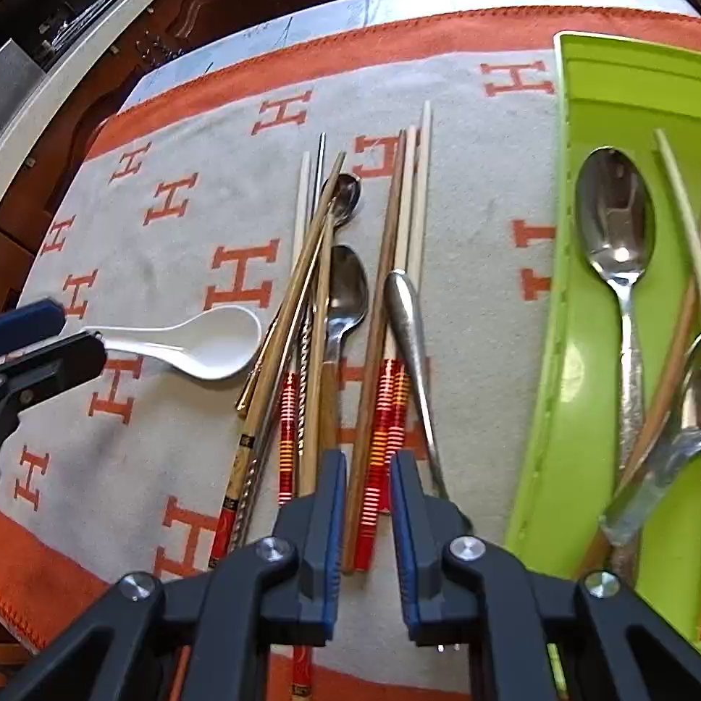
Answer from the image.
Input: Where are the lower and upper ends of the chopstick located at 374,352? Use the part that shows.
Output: 345,572 and 401,131
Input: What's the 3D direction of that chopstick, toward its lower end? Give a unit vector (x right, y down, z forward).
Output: (-0.14, 0.93, -0.34)
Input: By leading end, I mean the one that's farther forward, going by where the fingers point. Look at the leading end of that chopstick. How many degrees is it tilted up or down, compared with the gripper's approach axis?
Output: up by 54 degrees
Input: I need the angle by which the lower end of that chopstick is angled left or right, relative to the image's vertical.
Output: left by 7 degrees
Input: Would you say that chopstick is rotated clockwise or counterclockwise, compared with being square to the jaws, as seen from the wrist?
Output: clockwise
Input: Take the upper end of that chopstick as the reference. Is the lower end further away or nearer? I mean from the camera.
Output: nearer
